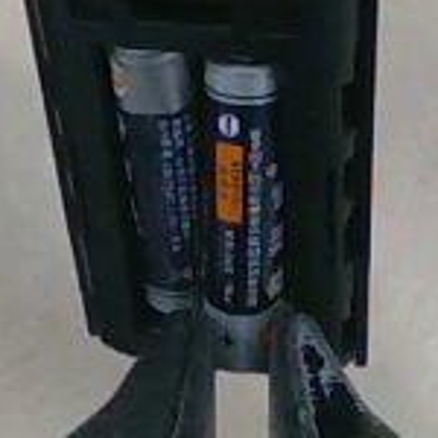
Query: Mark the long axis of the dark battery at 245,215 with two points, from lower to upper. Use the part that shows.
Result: 245,369 and 244,62
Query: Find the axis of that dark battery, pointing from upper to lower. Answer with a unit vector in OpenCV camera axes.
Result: x=0.02, y=0.81, z=0.59
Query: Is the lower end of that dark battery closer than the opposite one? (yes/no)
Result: No
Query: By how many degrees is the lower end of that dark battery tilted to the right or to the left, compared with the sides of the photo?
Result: 0°
